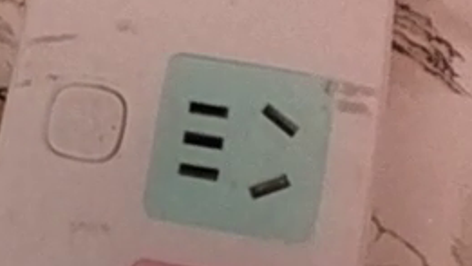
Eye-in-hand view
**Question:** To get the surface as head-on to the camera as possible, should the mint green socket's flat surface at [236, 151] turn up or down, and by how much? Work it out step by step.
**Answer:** Normal (right, down, forward): [0.06, -0.20, -0.98]
Result: Turn it down by 10°.

